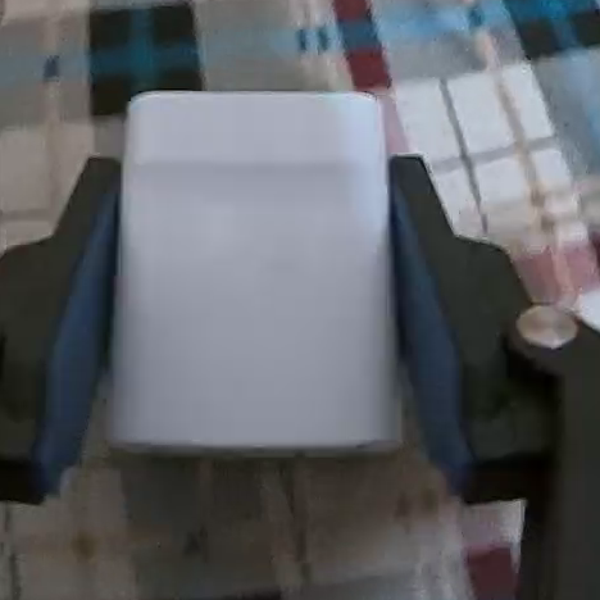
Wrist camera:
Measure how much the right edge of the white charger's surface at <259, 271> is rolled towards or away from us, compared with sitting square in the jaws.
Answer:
1 deg towards.
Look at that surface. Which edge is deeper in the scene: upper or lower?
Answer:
Upper.
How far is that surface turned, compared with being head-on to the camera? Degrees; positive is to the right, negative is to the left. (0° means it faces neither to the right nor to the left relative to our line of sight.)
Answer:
0
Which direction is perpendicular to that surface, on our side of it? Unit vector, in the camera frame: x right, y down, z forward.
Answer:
x=0.05, y=-0.22, z=-0.97
